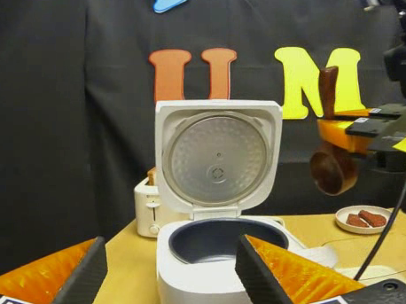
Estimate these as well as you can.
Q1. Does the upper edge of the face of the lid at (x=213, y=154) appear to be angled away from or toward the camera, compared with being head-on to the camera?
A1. Toward

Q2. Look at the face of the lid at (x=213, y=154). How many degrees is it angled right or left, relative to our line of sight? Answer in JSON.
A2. {"direction": "right", "degrees": 9}

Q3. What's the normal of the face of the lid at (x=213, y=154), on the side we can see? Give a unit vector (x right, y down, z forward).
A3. [0.12, 0.34, -0.93]

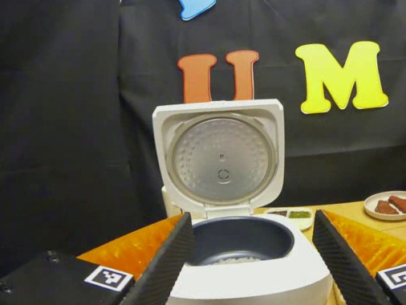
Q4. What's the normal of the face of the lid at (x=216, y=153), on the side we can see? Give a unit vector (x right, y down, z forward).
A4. [-0.06, 0.35, -0.93]

